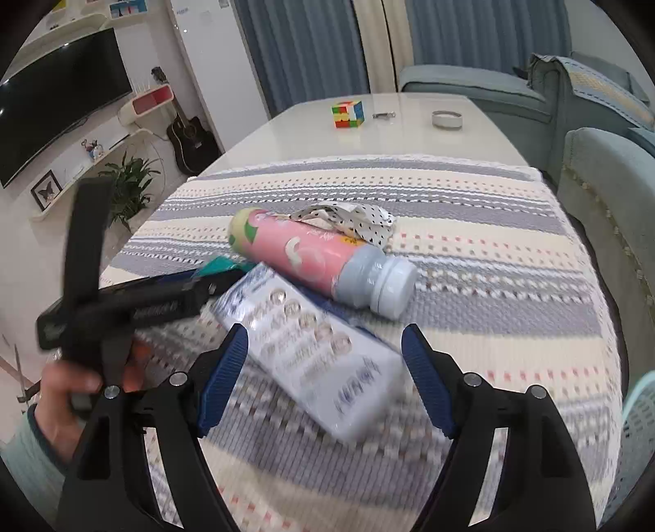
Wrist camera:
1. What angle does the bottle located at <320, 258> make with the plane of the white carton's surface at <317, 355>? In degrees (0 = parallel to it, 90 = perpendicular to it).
5 degrees
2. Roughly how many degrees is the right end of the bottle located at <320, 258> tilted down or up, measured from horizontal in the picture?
24 degrees down
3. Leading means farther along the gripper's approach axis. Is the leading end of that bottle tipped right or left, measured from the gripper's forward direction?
Left
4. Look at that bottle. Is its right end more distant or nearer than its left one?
Nearer
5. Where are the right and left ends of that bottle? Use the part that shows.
<410, 299> and <231, 218>
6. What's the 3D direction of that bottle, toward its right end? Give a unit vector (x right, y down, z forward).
(0.81, 0.37, -0.46)
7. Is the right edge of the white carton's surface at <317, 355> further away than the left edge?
No
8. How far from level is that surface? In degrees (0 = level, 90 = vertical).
3 degrees
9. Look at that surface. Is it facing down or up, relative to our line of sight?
Up
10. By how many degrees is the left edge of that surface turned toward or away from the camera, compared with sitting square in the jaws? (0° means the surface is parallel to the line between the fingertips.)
13 degrees away
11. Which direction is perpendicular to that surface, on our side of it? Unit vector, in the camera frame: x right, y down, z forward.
(-0.22, -0.64, -0.73)
